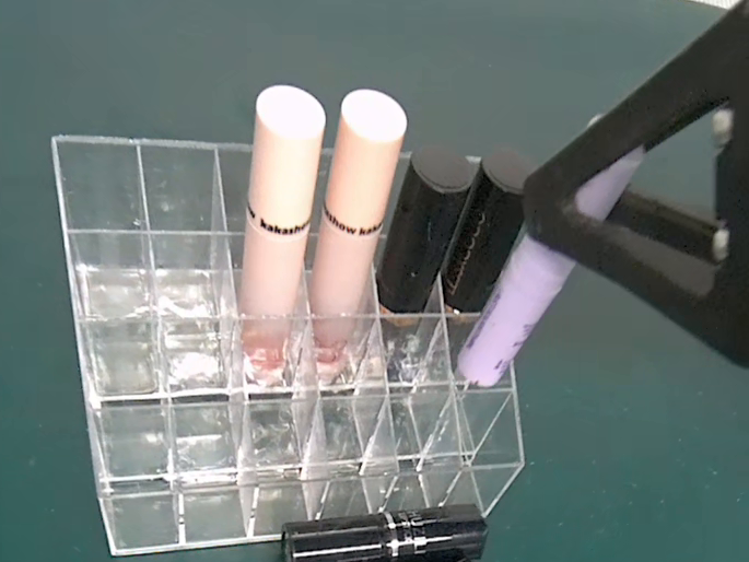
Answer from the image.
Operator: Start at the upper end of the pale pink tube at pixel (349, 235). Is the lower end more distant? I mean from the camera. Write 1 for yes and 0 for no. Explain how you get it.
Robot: Ends: lower (323, 360); upper (380, 92)
Axis, upper to lower (right, down, forward): [-0.22, 0.73, 0.65]
Result: 1
